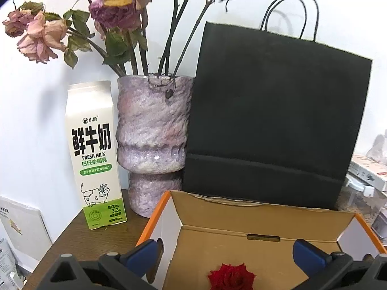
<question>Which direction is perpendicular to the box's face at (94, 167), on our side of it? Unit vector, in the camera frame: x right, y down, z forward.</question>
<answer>x=0.44, y=0.28, z=-0.85</answer>
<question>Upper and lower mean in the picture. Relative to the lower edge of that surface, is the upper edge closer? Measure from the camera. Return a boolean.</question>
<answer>true</answer>
